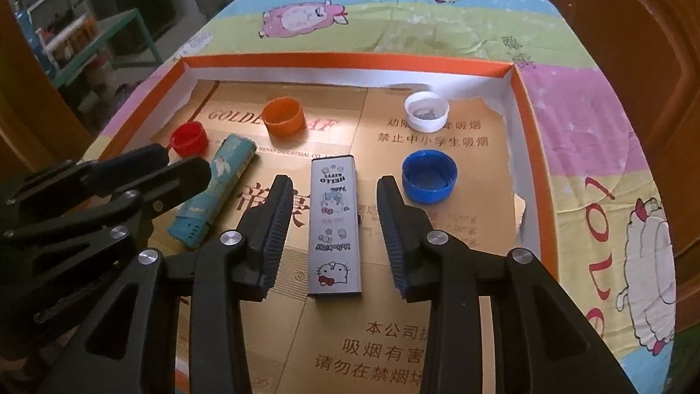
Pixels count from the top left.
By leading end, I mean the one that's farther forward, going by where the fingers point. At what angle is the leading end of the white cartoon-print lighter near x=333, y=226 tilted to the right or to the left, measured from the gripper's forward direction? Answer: 2 degrees left
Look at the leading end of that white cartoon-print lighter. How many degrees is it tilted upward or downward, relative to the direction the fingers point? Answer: 31 degrees up
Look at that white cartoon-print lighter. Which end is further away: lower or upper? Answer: upper
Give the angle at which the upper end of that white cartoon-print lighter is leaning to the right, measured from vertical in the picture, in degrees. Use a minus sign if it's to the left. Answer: -2
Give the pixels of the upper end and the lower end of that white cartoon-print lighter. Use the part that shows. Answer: x=331, y=155 and x=336, y=296
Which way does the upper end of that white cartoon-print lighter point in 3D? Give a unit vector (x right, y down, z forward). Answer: x=-0.06, y=-0.89, z=0.45
